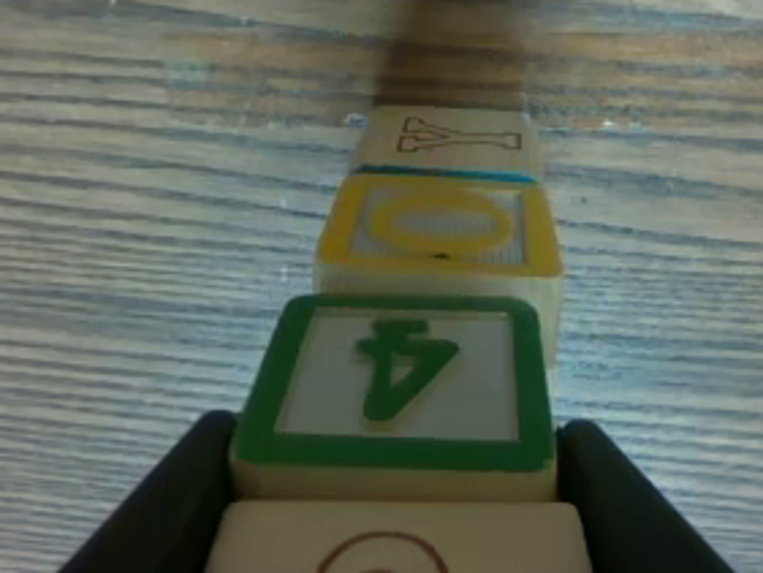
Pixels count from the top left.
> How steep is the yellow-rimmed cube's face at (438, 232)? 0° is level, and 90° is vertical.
88 degrees
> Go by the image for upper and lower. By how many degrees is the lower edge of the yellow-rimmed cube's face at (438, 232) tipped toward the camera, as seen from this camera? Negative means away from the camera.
63
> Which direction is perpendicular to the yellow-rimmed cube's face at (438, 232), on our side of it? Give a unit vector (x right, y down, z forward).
x=0.04, y=-0.86, z=-0.51
